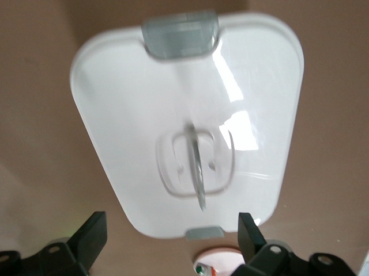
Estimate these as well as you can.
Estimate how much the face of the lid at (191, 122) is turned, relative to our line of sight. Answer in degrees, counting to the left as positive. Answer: -5
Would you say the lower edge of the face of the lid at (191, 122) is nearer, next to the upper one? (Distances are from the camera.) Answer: Nope
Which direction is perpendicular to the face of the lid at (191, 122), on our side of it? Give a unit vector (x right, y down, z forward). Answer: (0.04, 0.59, -0.80)
